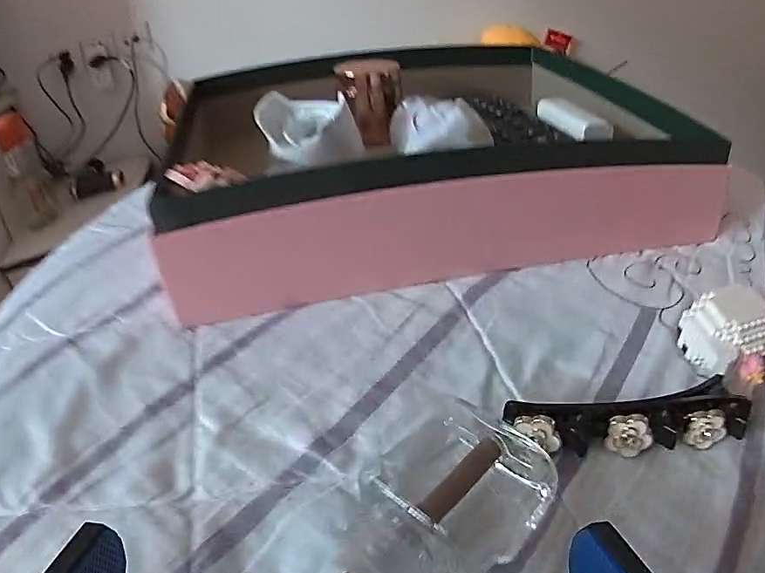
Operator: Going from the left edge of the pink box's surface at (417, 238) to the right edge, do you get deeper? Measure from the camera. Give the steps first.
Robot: Normal (right, down, forward): [0.22, 0.52, -0.82]
Result: yes
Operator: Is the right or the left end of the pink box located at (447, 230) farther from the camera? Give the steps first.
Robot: Ends: right (734, 199); left (160, 287)
Axis, left to right (right, down, forward): [0.97, -0.19, 0.14]
Result: the right end
